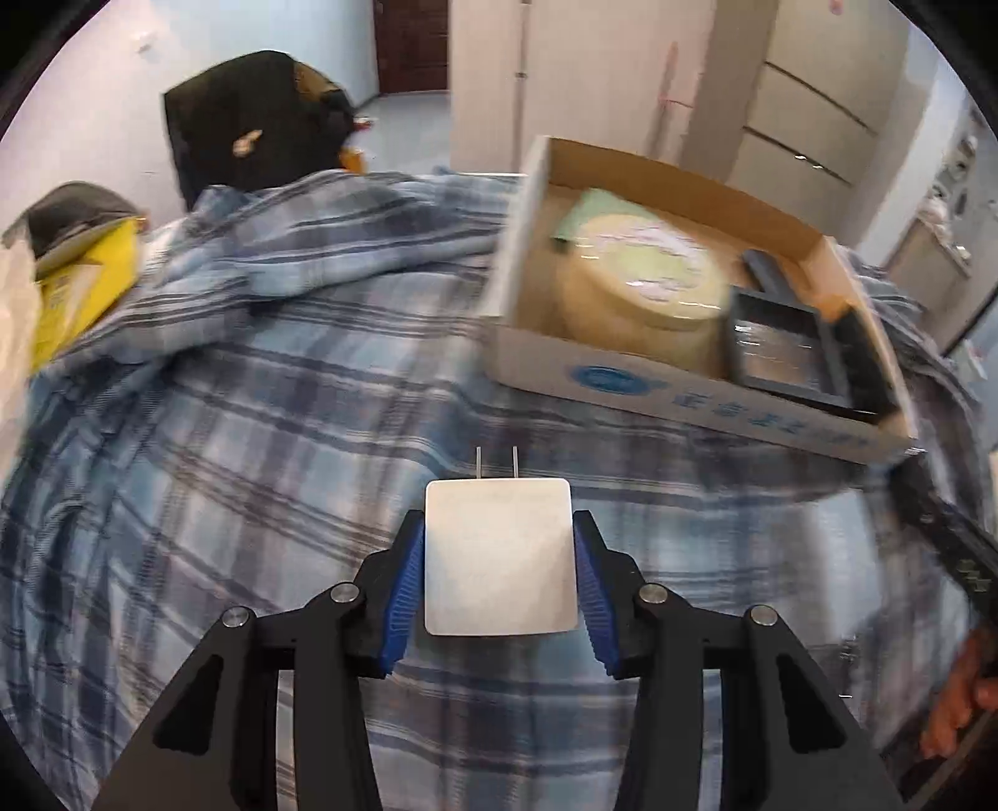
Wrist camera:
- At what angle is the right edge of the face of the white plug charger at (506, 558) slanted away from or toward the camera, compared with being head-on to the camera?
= 1° away from the camera.
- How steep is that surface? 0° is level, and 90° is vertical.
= 6°.
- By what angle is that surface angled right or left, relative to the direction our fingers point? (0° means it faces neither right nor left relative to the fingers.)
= 2° left.
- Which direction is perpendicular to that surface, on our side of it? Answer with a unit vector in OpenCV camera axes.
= [-0.01, -0.45, -0.89]
